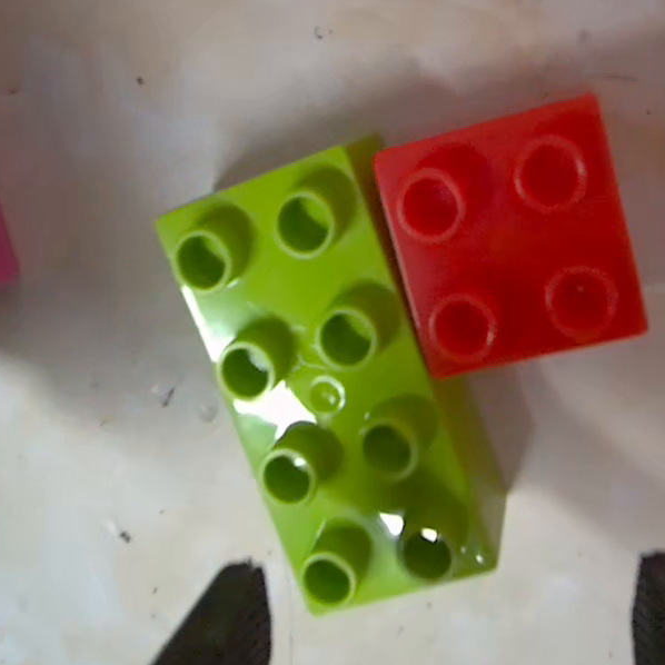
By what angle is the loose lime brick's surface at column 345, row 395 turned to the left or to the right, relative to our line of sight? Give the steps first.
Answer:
Normal (right, down, forward): [-0.28, 0.32, -0.91]
Result: 17° left
